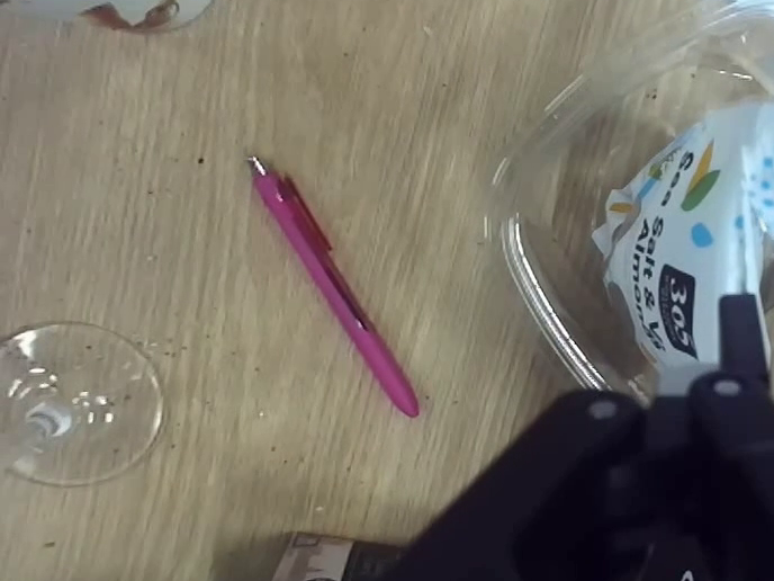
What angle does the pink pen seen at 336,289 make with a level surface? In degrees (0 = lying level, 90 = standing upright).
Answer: 0 degrees.
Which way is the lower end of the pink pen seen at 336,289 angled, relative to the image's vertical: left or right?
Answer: Right.
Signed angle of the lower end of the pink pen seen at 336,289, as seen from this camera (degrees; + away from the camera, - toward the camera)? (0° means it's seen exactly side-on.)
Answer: 8
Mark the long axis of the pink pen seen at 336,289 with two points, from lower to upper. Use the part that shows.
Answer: 414,417 and 253,154
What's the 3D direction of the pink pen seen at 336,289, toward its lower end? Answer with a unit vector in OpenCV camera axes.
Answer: (0.48, 0.86, 0.16)
